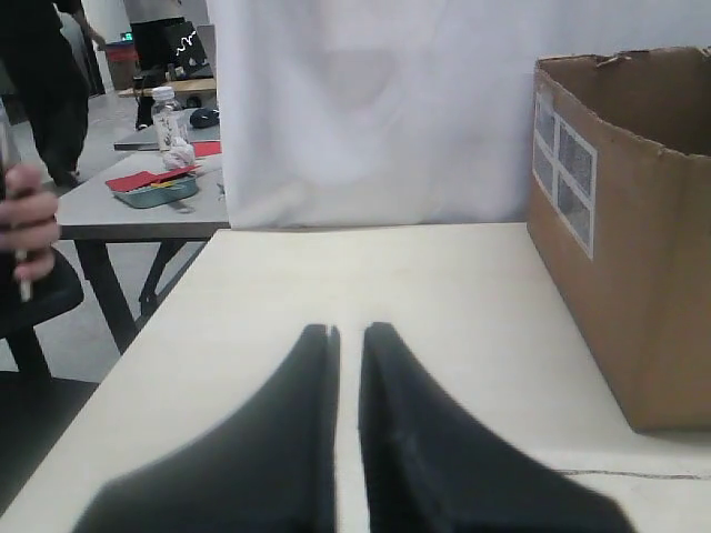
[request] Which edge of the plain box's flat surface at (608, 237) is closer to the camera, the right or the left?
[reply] The right edge
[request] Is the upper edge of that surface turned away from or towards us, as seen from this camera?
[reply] Towards us
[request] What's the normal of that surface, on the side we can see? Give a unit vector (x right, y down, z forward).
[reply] x=-0.99, y=0.08, z=0.09
